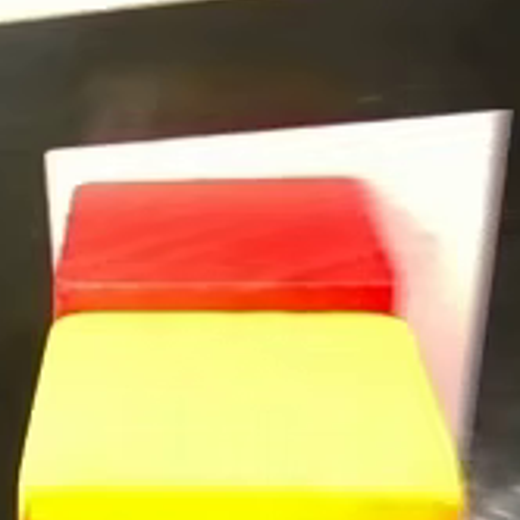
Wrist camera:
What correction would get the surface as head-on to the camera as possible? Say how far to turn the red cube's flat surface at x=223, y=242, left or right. turn it left by 5°
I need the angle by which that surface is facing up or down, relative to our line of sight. up by 69°
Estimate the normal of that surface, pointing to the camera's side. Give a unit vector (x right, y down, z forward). (0.04, -0.93, -0.37)
